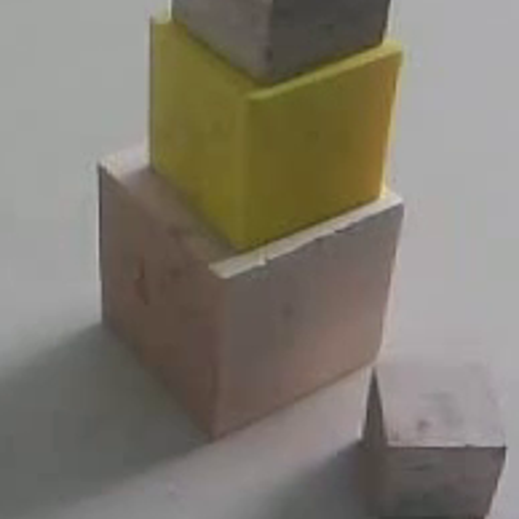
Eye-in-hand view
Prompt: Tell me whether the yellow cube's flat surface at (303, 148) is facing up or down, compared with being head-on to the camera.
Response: down

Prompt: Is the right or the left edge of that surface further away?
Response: right

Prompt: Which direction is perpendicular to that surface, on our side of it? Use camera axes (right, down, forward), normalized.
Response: (0.56, 0.55, -0.61)

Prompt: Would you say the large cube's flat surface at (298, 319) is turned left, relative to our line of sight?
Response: no

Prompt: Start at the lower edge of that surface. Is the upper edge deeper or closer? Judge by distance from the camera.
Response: closer

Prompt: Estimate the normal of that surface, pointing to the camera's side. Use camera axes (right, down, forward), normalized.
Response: (0.60, 0.54, -0.59)

